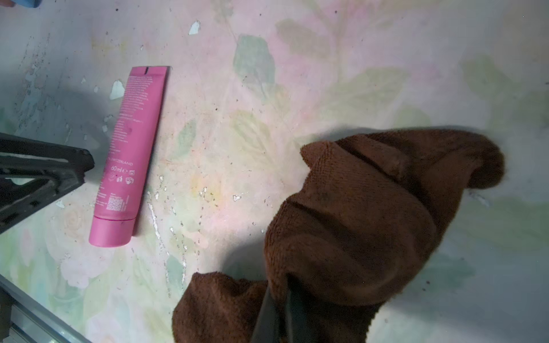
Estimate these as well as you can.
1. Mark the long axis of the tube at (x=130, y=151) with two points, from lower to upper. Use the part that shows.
(x=107, y=247) and (x=151, y=59)
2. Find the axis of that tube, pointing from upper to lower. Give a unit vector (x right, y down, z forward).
(-0.22, 0.97, -0.06)
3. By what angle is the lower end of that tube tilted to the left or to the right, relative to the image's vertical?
left by 13 degrees
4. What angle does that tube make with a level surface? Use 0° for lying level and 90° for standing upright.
6 degrees
